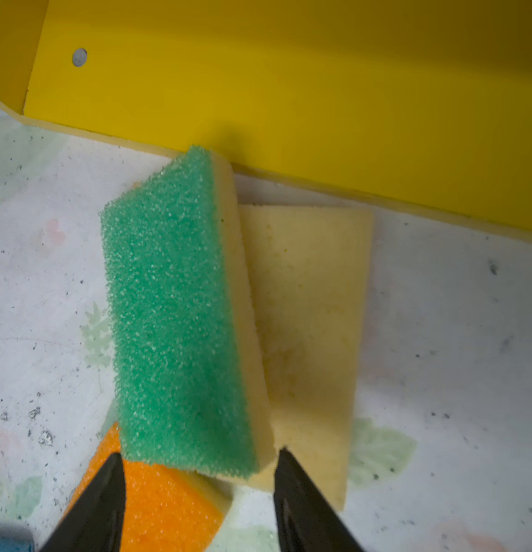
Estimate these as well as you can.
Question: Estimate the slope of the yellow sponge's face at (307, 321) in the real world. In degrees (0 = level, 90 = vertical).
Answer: 5 deg

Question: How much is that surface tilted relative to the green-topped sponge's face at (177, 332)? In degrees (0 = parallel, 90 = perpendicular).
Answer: 23 deg

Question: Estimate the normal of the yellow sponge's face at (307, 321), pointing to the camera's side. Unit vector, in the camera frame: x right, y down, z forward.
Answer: (0.02, -0.07, -1.00)

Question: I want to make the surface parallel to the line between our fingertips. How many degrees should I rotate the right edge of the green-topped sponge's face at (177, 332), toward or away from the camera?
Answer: turn it 35 deg away from the camera

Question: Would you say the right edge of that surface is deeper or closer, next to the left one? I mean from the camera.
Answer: closer

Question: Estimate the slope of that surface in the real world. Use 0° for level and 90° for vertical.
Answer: 18 deg

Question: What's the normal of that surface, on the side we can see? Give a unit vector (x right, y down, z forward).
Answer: (-0.38, -0.09, -0.92)

